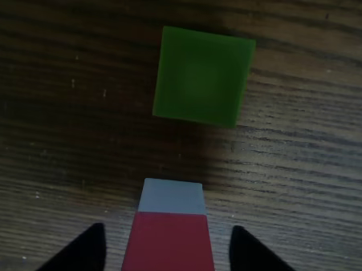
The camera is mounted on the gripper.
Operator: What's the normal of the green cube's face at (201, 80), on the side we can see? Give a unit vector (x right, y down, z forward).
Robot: x=-0.01, y=0.31, z=-0.95
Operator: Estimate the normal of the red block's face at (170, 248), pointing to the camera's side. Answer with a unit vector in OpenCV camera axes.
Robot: x=0.11, y=-0.93, z=-0.35
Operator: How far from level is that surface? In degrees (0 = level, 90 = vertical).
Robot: 88 degrees
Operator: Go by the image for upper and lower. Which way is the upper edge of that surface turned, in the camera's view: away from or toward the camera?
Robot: Away from the camera
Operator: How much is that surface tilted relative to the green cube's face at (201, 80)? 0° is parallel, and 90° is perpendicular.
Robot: 88 degrees
